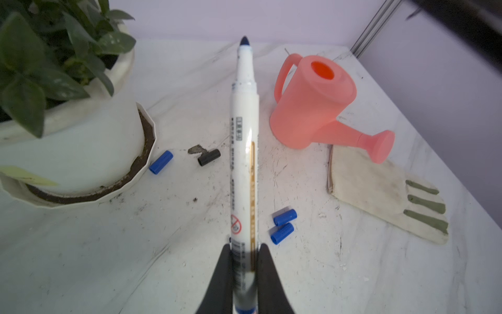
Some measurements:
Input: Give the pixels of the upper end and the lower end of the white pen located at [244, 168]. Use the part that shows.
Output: [244, 36] and [244, 313]
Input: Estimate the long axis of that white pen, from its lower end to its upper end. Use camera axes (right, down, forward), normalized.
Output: x=0.00, y=-1.00, z=-0.02
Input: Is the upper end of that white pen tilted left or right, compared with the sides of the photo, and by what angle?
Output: 0°
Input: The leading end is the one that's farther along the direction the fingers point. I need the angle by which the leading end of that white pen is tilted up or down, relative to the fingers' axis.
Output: up by 64°
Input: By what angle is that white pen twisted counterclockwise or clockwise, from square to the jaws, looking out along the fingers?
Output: 0°
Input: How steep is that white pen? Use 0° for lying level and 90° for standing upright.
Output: 29°
